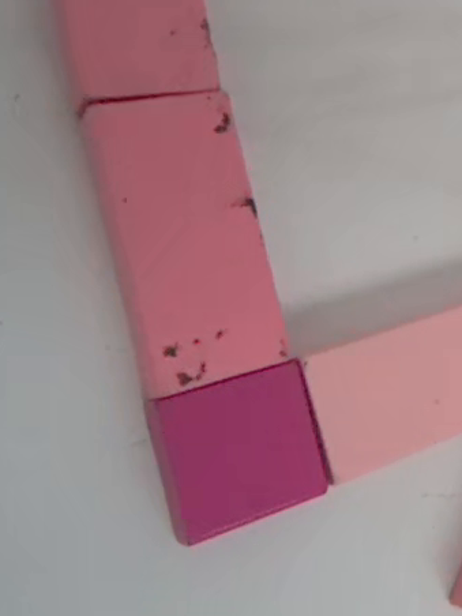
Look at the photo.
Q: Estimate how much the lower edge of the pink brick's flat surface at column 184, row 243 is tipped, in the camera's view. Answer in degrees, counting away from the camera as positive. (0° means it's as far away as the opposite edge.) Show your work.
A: Normal (right, down, forward): [0.23, -0.11, -0.97]
Result: -10
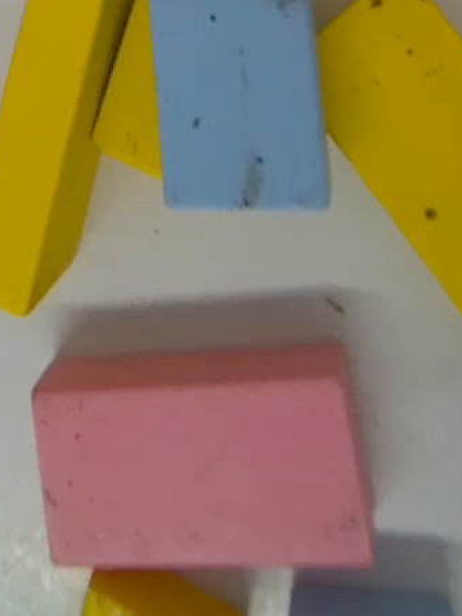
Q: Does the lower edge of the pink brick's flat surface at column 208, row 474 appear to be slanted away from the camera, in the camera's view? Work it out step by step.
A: Normal (right, down, forward): [-0.13, 0.36, -0.93]
Result: yes
